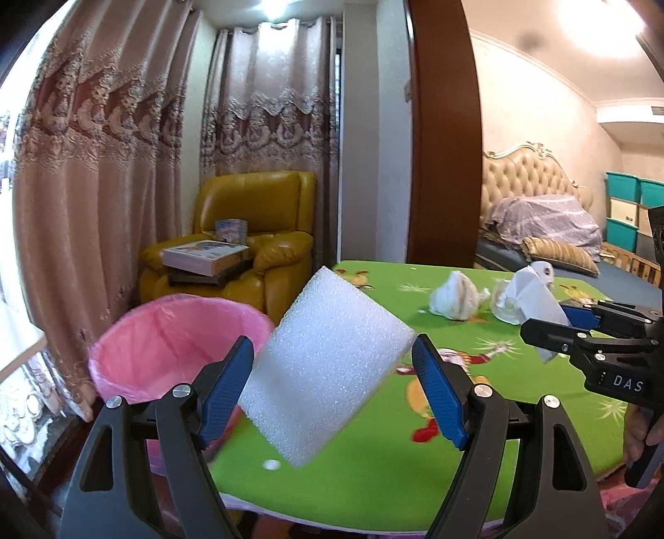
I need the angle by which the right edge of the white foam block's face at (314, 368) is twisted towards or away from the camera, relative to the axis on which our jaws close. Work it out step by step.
Normal (right, down, forward): [-0.30, -0.35, -0.89]
Line between the fingertips: [1.00, 0.01, 0.00]
Result: Towards by 18 degrees
